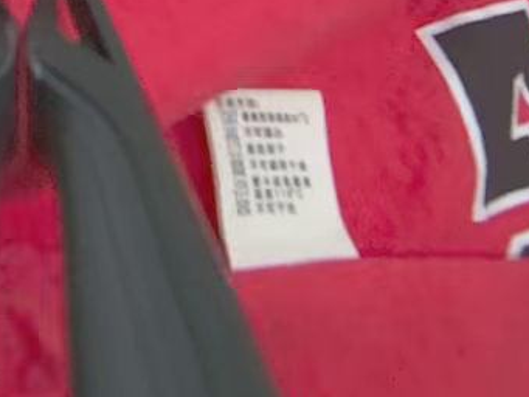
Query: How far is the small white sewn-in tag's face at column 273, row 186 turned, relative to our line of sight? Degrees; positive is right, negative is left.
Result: 38
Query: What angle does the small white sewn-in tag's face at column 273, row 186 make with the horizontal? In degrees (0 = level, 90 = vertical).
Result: 8 degrees.
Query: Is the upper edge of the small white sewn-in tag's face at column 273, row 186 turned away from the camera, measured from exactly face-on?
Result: Yes.
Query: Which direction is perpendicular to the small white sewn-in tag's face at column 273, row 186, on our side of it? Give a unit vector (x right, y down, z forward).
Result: (0.60, -0.17, -0.79)
